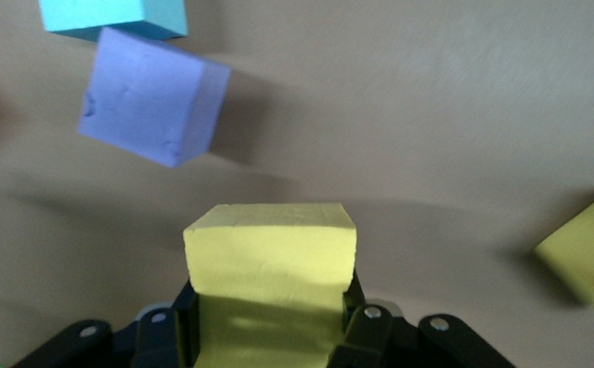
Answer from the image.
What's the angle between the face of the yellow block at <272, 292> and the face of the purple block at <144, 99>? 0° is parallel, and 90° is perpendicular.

6 degrees

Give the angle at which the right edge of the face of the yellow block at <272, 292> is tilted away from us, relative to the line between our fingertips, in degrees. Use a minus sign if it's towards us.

0

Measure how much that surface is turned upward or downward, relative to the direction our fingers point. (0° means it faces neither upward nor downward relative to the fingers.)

5 degrees down

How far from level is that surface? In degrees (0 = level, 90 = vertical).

7 degrees

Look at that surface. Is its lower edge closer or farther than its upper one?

farther

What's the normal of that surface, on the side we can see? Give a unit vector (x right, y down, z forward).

x=0.00, y=0.30, z=-0.95

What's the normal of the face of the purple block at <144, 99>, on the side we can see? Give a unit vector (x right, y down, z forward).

x=-0.09, y=0.26, z=-0.96

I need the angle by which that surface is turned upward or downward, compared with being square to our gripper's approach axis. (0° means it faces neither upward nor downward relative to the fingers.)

2 degrees down

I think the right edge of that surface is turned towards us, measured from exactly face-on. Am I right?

yes

